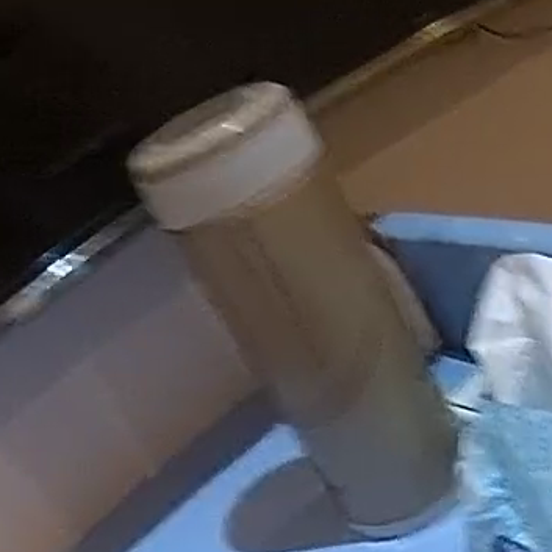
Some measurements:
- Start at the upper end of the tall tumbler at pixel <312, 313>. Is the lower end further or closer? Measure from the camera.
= further
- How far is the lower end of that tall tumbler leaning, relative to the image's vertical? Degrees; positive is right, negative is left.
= 29
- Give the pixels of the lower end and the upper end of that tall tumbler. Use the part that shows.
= <427, 522> and <194, 108>
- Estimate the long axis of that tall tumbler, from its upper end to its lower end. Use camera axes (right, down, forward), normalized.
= x=0.46, y=0.82, z=0.34
